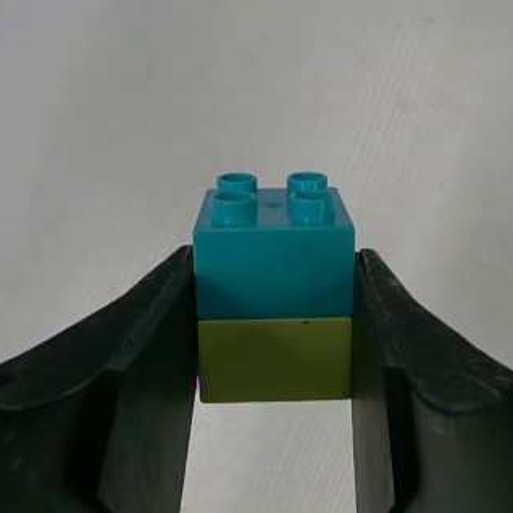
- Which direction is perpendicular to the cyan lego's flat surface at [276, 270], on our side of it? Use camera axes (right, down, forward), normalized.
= (-0.01, 0.35, -0.94)
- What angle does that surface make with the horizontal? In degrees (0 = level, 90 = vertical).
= 28 degrees
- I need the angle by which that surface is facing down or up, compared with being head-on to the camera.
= Down by 22 degrees
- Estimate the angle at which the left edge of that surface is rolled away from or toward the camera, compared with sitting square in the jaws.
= Toward by 3 degrees
